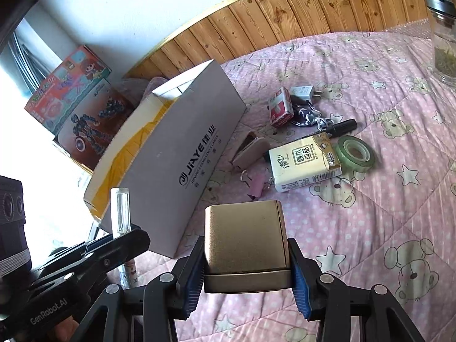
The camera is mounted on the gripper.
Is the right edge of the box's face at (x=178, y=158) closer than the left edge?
no
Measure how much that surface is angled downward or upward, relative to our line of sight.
0°
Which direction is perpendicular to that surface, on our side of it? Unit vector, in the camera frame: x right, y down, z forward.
[0.79, 0.05, -0.62]
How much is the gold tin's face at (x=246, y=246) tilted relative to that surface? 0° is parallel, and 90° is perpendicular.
72°
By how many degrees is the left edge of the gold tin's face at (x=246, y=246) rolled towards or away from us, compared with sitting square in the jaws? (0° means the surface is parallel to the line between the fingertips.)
7° away
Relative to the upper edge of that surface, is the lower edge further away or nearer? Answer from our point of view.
nearer
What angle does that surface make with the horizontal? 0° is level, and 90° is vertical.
21°
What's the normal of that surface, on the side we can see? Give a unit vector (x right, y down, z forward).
[-0.20, -0.54, -0.82]
